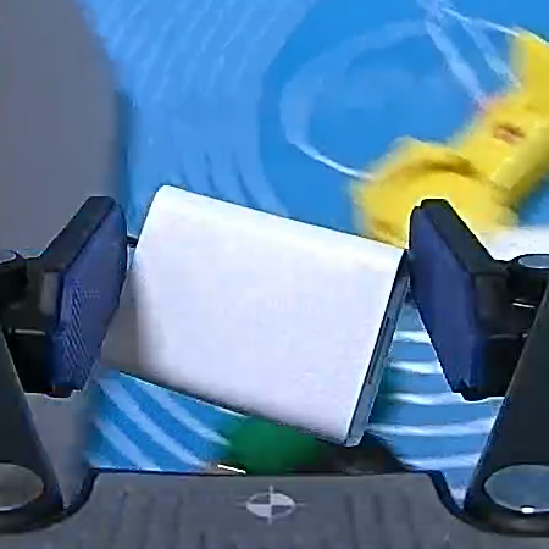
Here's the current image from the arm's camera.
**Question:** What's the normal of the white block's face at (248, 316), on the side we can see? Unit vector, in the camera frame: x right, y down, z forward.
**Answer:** [-0.19, -0.03, -0.98]

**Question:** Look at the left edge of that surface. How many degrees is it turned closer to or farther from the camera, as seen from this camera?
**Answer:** Farther from the camera by 12°.

